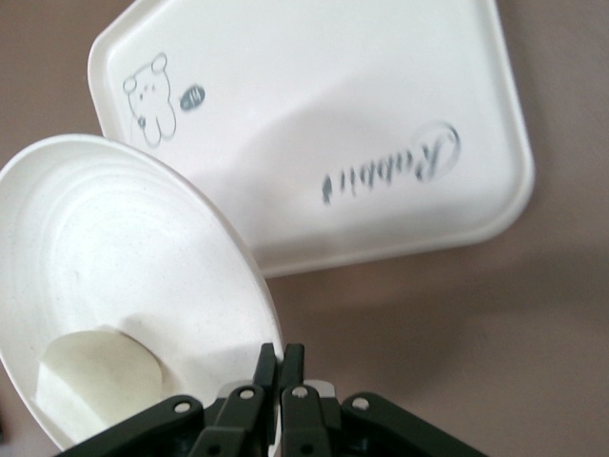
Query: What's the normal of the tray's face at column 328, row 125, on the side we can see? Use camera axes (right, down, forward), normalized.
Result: [-0.49, 0.18, -0.85]
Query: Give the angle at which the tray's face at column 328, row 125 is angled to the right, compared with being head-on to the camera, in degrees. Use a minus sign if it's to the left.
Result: -26
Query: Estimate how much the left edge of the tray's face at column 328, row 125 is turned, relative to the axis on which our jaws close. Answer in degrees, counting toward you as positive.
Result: -30
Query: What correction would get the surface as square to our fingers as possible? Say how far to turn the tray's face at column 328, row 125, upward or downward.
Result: turn it 5 degrees upward
